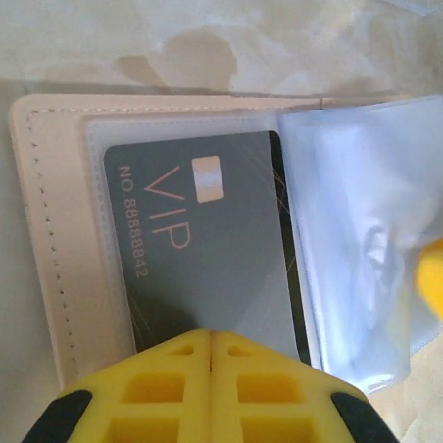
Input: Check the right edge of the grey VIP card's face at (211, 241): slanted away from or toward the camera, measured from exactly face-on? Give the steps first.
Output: Normal (right, down, forward): x=0.56, y=-0.03, z=-0.83
Result: Away
